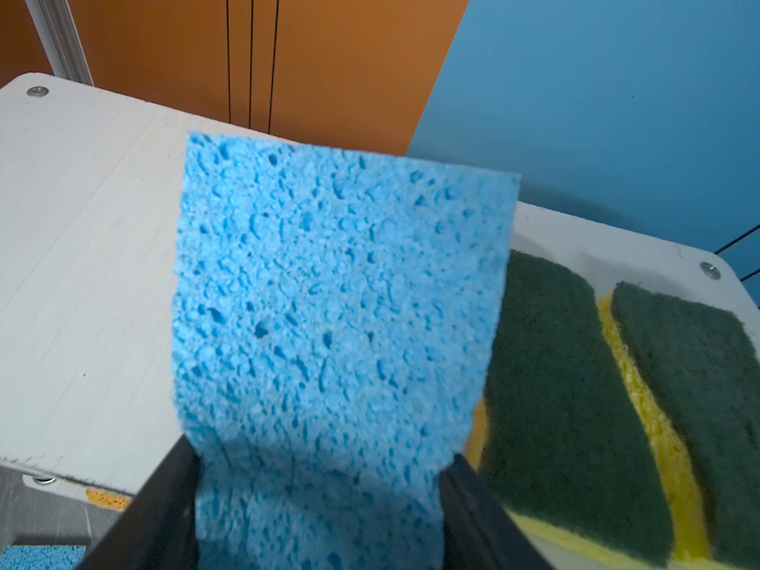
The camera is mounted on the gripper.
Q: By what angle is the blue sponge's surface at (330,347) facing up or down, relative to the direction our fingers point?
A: Up by 28 degrees
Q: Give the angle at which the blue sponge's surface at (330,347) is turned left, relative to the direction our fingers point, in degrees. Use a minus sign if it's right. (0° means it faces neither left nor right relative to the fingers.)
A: 8
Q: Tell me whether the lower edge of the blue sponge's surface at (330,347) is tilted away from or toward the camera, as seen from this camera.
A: Away
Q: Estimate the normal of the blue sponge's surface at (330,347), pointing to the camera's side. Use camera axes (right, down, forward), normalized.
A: x=0.05, y=0.11, z=-0.99
